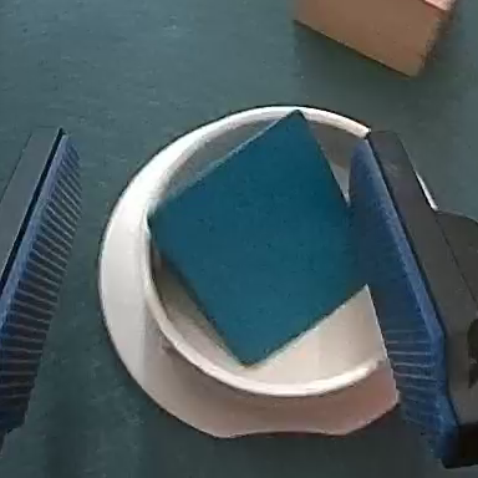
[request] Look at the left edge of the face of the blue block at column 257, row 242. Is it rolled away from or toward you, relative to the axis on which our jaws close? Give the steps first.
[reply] Normal (right, down, forward): [0.24, 0.23, -0.94]
Line between the fingertips: [1.00, -0.01, 0.04]
Result: Toward
